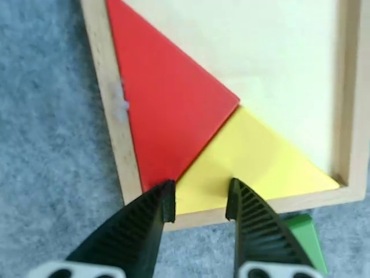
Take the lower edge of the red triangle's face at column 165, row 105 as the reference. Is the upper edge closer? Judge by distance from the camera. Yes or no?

Yes.

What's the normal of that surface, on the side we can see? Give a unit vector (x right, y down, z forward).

(0.06, 0.29, -0.96)

